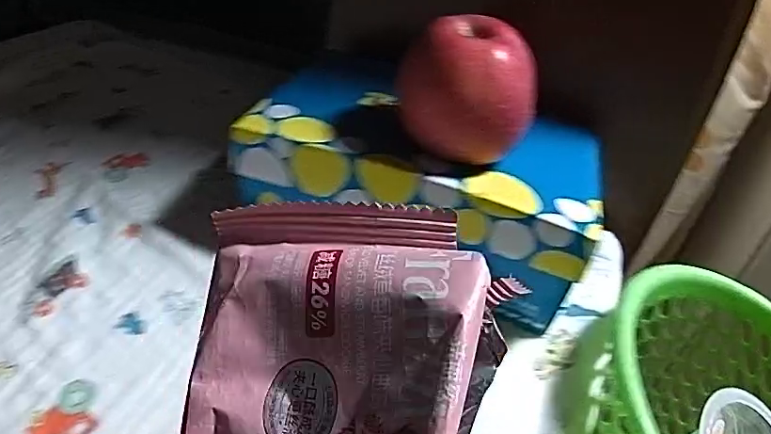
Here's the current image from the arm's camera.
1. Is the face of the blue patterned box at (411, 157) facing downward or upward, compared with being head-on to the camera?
up
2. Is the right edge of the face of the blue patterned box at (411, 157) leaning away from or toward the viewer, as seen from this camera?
away
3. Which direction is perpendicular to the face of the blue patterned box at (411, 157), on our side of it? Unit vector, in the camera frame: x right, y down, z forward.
(0.15, -0.79, -0.59)
